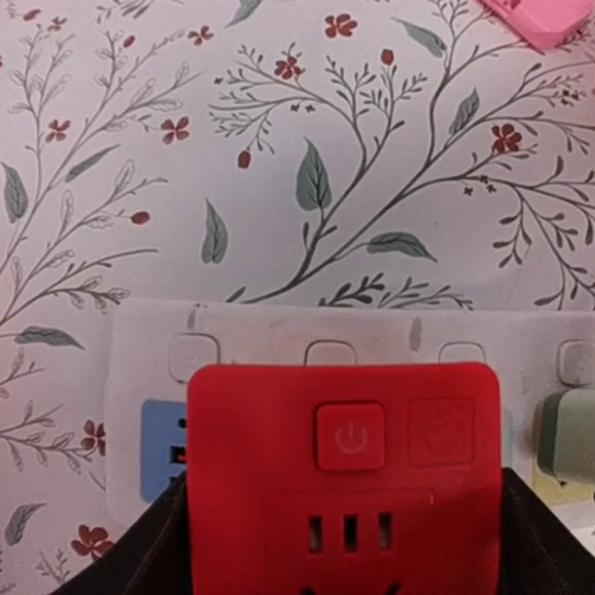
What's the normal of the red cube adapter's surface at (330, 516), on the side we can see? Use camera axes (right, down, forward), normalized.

[0.00, -0.17, -0.98]

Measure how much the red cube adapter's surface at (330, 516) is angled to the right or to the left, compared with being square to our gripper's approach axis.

Right by 7°

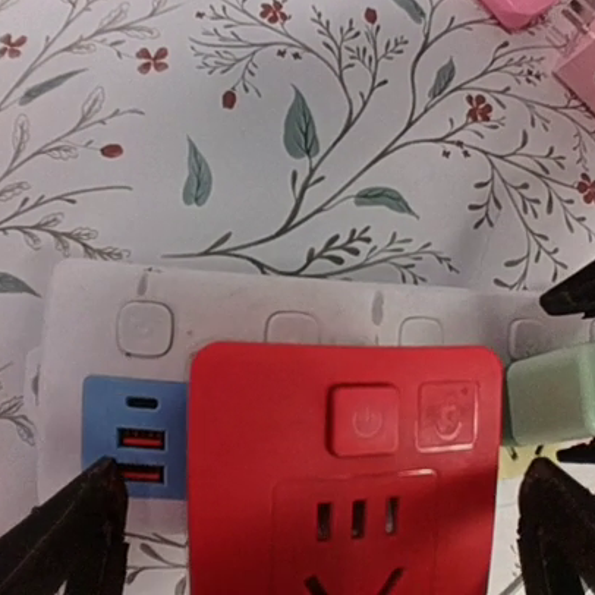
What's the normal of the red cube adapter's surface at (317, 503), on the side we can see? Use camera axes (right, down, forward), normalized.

[0.21, -0.10, -0.97]

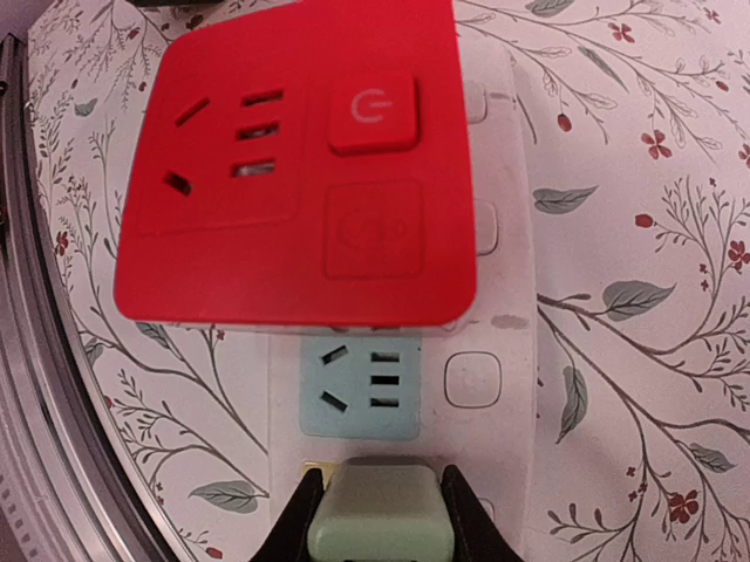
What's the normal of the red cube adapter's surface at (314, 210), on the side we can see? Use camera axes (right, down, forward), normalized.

[-0.18, -0.15, -0.97]

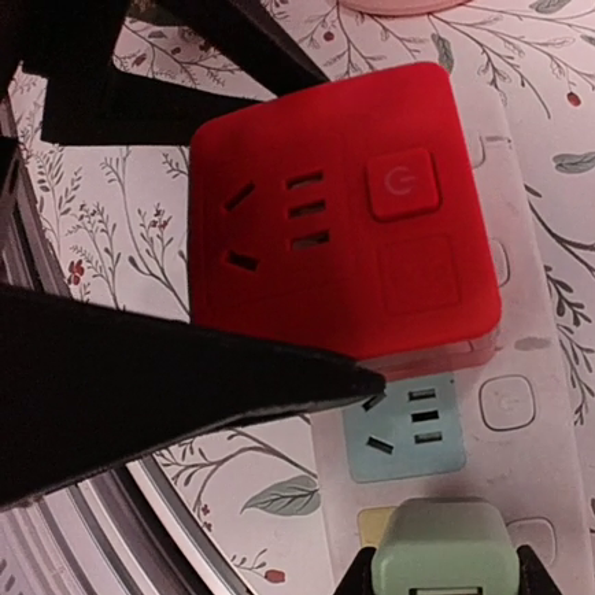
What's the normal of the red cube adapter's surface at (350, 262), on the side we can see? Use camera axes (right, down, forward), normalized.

[-0.36, -0.21, -0.91]

